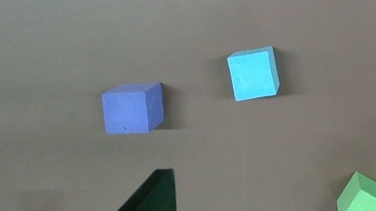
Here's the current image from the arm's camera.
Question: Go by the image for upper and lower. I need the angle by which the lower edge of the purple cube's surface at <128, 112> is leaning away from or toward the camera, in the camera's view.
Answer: away from the camera by 17°

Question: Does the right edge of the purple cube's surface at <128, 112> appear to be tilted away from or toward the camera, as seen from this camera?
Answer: toward the camera

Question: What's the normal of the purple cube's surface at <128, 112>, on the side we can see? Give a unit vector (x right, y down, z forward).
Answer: [-0.29, 0.26, -0.92]

